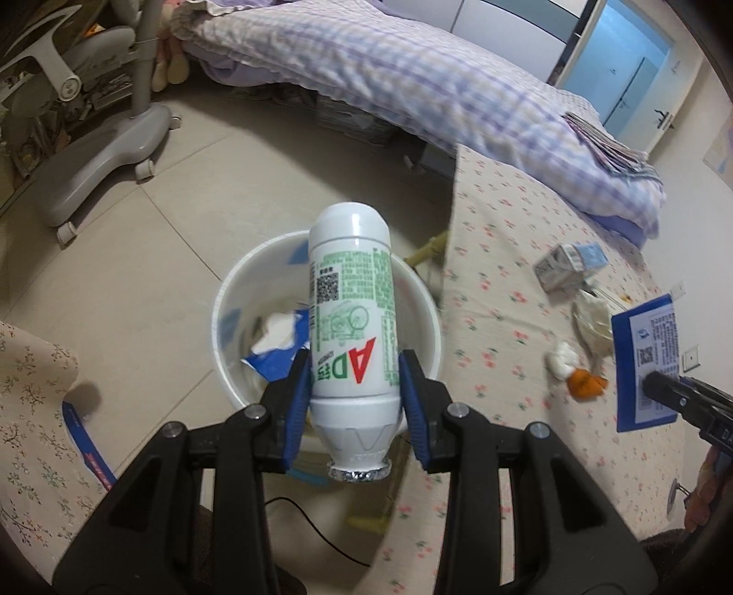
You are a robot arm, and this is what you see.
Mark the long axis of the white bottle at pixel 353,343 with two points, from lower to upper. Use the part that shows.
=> 358,481 and 349,202
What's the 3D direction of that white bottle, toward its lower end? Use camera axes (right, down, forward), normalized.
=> [0.04, 0.96, -0.26]
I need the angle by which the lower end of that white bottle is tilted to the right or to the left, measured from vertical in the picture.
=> 2 deg to the right.
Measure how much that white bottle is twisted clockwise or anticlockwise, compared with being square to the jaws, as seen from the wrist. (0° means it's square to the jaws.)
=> 2 deg anticlockwise.
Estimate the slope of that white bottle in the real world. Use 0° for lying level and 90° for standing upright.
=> 12 deg.
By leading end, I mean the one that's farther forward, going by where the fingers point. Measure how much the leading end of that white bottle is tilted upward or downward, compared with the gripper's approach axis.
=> 57 deg upward.
